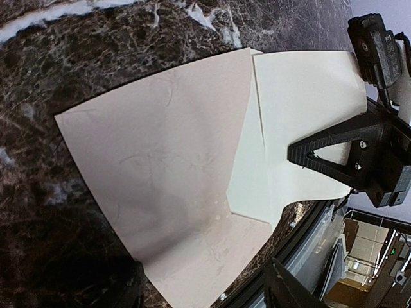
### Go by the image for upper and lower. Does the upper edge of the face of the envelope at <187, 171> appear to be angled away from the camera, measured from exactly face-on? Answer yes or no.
no

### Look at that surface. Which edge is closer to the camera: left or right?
left

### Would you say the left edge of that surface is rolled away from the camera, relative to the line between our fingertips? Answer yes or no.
no

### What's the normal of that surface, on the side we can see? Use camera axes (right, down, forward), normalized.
x=0.70, y=0.16, z=-0.70

